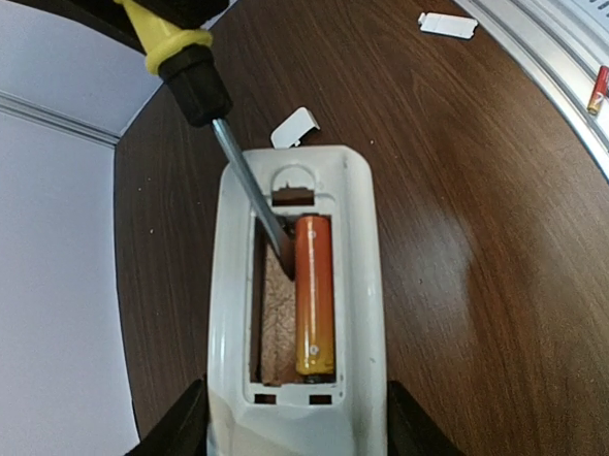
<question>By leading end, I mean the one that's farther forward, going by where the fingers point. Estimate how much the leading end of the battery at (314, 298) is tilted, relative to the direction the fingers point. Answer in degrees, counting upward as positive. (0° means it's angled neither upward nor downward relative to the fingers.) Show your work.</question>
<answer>Ends: upper (311, 215); lower (315, 381)
Axis, lower to upper (right, down, forward): x=-0.02, y=-0.93, z=0.37
Fingers: x=-0.02, y=-0.44, z=0.90
Result: 43</answer>
